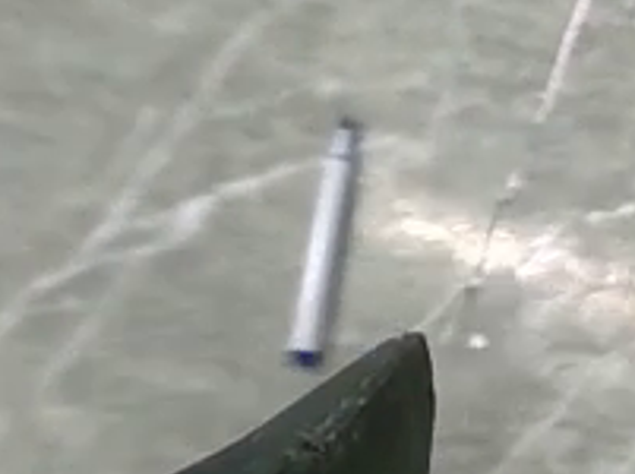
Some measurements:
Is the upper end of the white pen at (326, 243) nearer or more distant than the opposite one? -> More distant.
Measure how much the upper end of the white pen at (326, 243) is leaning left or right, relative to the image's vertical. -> Right by 11°.
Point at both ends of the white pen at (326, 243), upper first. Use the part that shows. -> (349, 121) and (302, 367)
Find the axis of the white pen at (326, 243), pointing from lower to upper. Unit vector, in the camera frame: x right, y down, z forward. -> (0.18, -0.96, 0.19)
